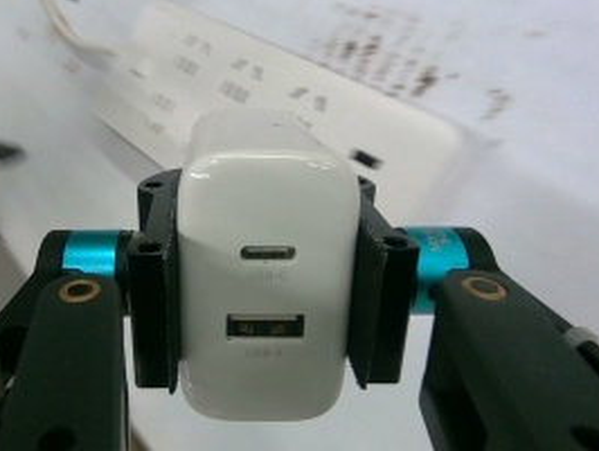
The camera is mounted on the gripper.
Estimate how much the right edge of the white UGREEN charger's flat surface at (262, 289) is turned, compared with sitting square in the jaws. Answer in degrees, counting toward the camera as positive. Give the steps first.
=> Normal (right, down, forward): x=0.17, y=0.33, z=-0.93
Line between the fingertips: x=0.98, y=0.00, z=0.21
Result: 1
